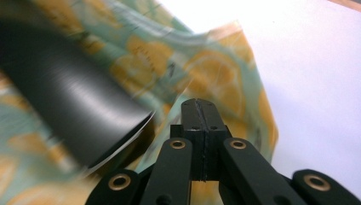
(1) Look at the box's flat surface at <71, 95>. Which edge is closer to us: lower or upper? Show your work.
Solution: Normal (right, down, forward): x=0.05, y=-0.50, z=-0.87
Result: lower
